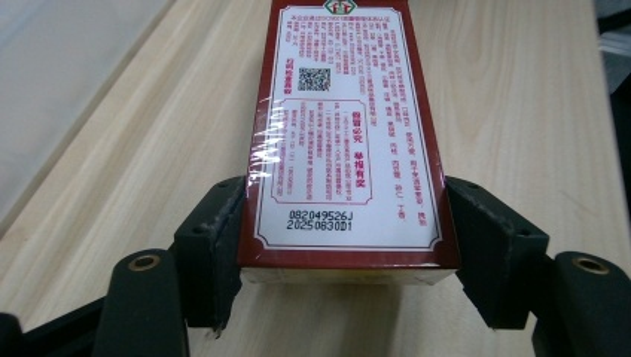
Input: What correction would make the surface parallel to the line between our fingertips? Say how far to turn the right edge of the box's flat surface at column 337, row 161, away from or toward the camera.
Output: 0 degrees
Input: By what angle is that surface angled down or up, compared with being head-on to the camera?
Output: 31 degrees up
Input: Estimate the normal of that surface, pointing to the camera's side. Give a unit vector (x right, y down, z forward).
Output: (0.00, -0.48, -0.88)
